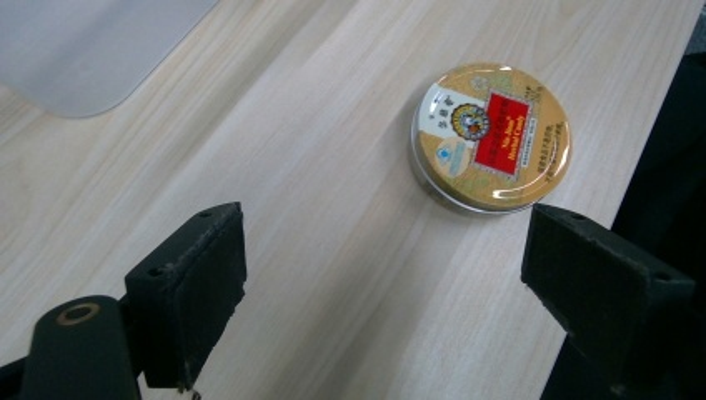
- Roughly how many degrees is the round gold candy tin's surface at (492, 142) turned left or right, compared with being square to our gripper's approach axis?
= right by 4°
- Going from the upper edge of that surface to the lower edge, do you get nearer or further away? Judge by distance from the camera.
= nearer
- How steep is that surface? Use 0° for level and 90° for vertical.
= 1°
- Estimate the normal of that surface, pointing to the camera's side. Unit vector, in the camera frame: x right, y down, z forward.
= [0.06, -0.27, -0.96]
